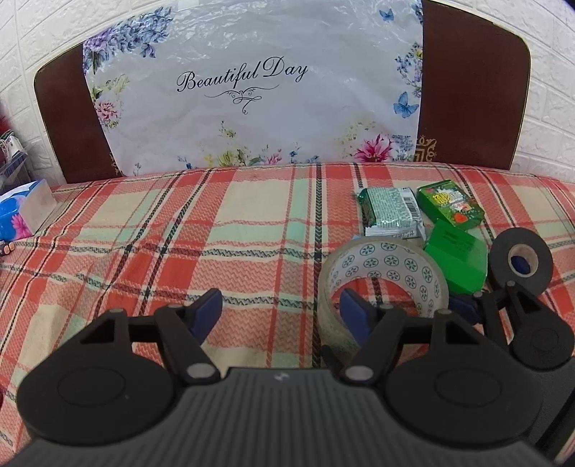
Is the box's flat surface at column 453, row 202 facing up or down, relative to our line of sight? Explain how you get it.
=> Normal (right, down, forward): x=-0.07, y=-0.67, z=-0.74
Result: Up
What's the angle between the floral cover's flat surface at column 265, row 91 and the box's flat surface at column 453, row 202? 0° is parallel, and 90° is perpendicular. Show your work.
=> Normal (right, down, forward): x=-0.04, y=0.66, z=-0.75
Other normal: x=-0.07, y=-0.67, z=-0.74
Result: 83 degrees
